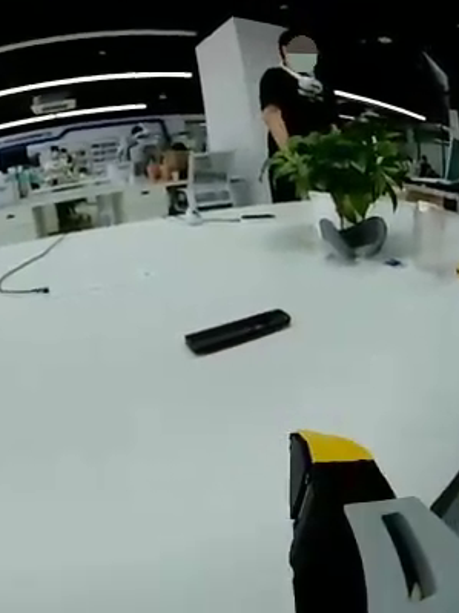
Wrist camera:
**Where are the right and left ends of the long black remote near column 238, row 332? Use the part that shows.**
column 288, row 315 and column 187, row 347

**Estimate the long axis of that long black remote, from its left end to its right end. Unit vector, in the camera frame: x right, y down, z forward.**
x=0.87, y=-0.23, z=0.43

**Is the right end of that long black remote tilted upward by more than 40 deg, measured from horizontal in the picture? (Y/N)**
N

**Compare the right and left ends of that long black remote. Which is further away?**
The right end.

